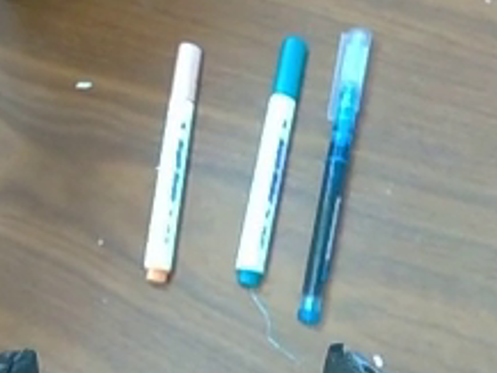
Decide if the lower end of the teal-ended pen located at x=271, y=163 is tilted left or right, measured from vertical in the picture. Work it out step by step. Ends: lower x=245, y=286; upper x=297, y=37
Result: left
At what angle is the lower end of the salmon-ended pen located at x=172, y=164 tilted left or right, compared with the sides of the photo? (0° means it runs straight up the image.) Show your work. Ends: lower x=155, y=283; upper x=190, y=42
Result: 8° left
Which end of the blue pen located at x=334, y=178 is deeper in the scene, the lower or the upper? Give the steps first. Ends: upper x=358, y=28; lower x=310, y=324
Axis, lower to upper (right, down, forward): x=0.17, y=-0.96, z=0.24
Result: upper
